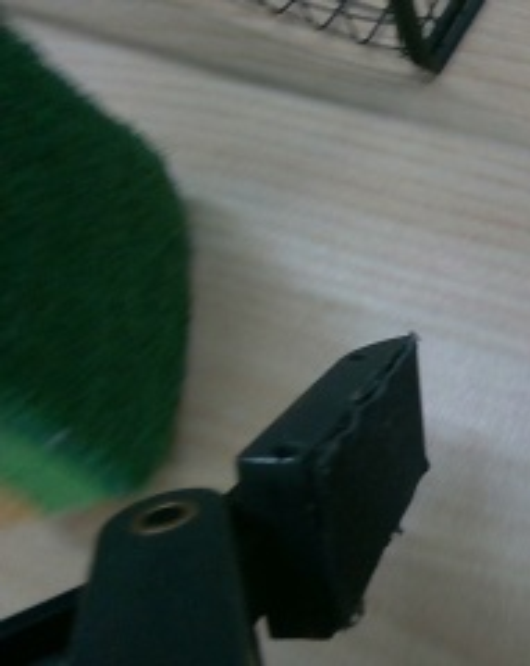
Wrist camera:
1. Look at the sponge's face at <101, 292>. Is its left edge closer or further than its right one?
closer
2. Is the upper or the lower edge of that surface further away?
the upper edge
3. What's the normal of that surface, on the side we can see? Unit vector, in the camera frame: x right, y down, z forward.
x=0.93, y=-0.13, z=-0.36
